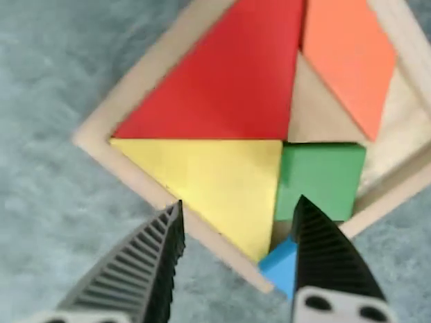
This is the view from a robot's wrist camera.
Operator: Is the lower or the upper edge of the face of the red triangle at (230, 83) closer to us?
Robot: upper
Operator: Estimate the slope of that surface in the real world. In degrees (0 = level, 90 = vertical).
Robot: 0 degrees
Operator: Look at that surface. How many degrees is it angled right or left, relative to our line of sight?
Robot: right by 4 degrees
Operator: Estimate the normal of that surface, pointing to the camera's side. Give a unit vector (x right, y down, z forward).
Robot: x=0.02, y=0.44, z=-0.90
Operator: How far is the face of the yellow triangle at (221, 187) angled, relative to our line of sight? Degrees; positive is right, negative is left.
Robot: 2
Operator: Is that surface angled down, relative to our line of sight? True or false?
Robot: true
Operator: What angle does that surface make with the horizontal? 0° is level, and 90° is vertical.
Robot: 1 degree
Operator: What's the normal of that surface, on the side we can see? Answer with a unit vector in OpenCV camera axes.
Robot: x=0.01, y=0.45, z=-0.89
